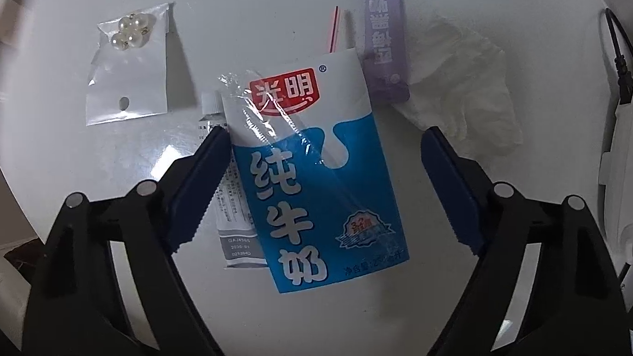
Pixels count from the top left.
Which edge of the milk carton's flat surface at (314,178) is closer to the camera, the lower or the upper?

Upper.

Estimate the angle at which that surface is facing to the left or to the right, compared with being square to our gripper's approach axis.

Right by 6 degrees.

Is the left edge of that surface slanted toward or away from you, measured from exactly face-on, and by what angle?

Toward by 2 degrees.

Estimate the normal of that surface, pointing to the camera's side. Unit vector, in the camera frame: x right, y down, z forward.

[0.05, 0.16, -0.99]

